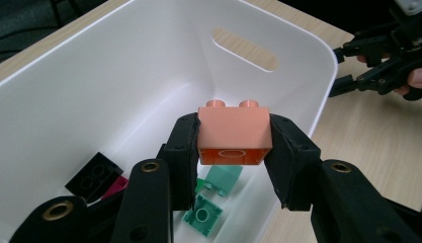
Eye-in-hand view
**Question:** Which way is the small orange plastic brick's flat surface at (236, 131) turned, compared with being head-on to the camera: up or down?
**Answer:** Up.

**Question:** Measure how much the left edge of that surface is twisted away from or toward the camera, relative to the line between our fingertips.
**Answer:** Away from the camera by 2 degrees.

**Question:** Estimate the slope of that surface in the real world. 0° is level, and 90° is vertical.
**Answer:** 11 degrees.

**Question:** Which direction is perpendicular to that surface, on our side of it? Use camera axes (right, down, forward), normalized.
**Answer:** (-0.05, -0.34, -0.94)

